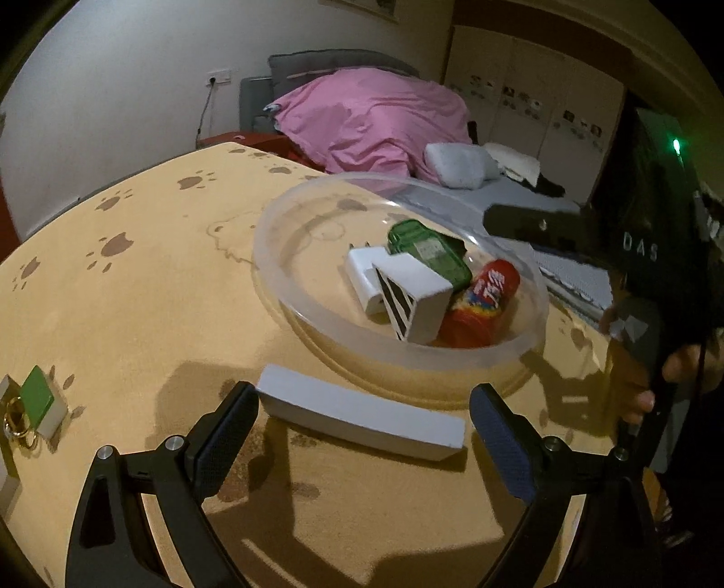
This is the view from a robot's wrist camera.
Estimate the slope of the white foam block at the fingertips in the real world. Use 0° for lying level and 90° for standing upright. 0°.
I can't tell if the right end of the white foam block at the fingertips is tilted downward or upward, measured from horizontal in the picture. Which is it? Down.
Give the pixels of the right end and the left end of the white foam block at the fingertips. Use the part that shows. (463, 445) and (258, 382)
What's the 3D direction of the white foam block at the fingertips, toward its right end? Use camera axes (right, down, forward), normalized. x=0.95, y=0.29, z=-0.09
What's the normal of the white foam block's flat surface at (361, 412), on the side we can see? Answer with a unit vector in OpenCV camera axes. x=0.13, y=-0.68, z=-0.72
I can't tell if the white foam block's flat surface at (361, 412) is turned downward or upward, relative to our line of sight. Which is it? Up.
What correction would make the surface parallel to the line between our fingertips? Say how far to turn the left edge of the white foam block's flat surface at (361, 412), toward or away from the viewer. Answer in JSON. {"turn": "away", "degrees": 7}
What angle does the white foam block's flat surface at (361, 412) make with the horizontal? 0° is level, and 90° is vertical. 2°.
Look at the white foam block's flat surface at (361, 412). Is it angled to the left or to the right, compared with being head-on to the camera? Right.
